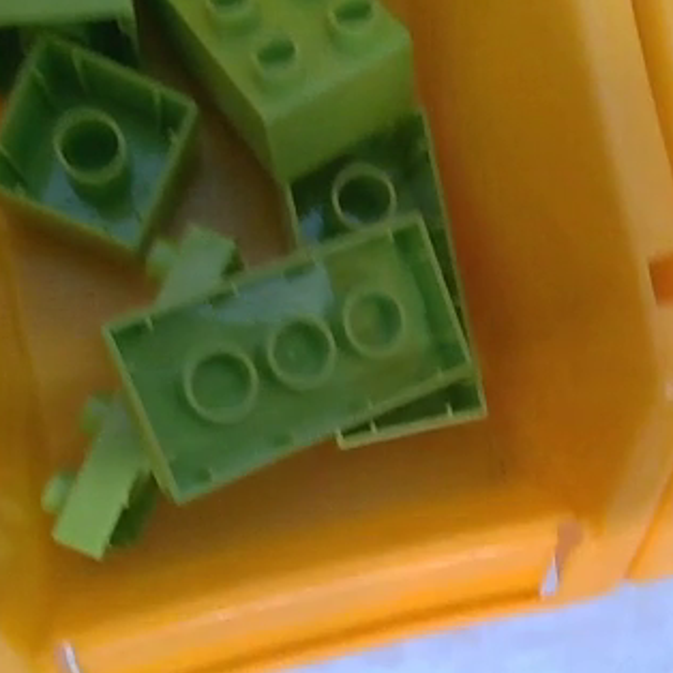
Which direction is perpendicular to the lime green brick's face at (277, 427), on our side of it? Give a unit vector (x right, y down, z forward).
x=0.17, y=-0.18, z=-0.97

